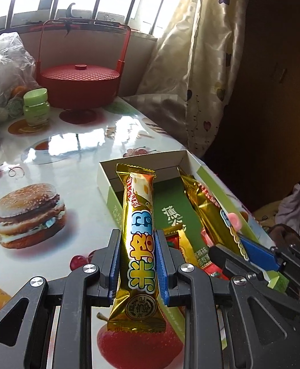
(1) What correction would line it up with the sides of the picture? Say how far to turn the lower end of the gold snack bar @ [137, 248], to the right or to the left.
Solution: 0 deg
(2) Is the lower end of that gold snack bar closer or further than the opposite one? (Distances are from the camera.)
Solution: closer
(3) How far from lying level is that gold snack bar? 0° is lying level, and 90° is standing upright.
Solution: 3 deg
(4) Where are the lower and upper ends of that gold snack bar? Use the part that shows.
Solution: [136, 332] and [137, 163]
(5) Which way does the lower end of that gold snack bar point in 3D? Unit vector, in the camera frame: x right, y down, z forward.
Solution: [0.04, 0.77, -0.64]
